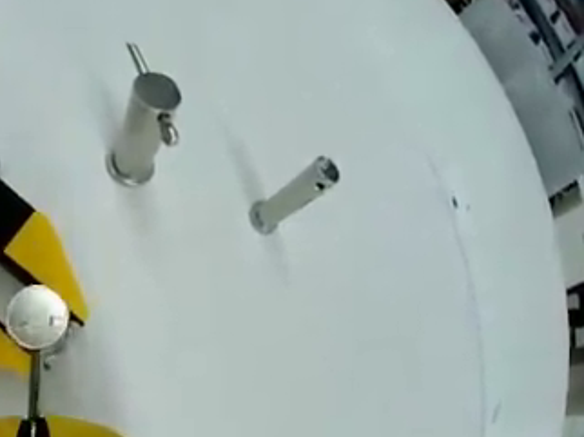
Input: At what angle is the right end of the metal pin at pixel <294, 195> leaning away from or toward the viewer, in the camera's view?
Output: toward the viewer by 49 degrees
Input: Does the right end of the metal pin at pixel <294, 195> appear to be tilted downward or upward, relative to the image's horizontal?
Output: upward
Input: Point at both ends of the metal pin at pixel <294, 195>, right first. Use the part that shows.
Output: <335, 165> and <252, 225>
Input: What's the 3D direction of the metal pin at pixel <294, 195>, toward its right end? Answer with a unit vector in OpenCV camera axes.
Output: (0.56, -0.32, -0.76)
